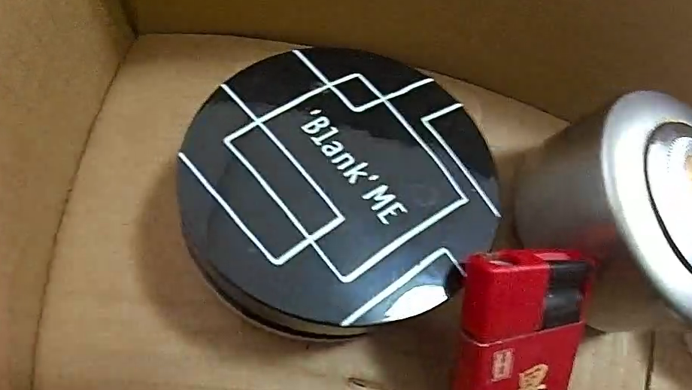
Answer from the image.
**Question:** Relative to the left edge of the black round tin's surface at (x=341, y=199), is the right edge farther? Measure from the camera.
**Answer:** yep

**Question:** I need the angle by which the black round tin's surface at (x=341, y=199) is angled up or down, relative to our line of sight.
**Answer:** 19° up

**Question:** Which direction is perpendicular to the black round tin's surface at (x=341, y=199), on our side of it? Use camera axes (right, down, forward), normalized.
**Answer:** [0.18, -0.33, -0.93]

